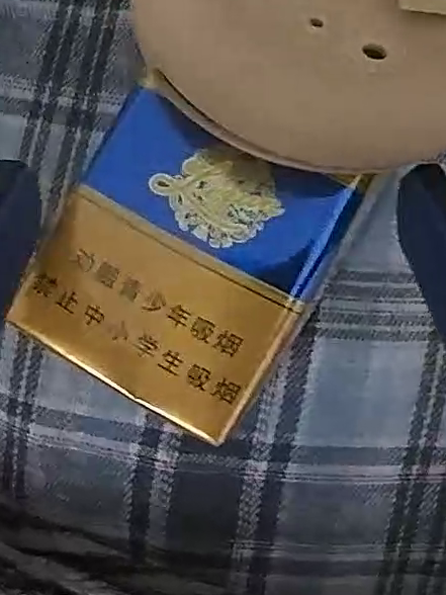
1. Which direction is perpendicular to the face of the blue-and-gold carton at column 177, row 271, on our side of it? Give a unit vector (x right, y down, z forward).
(-0.06, -0.02, -1.00)
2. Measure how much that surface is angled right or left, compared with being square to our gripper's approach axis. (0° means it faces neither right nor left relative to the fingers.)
Left by 6°
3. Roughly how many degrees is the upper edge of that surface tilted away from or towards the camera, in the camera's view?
Away by 4°
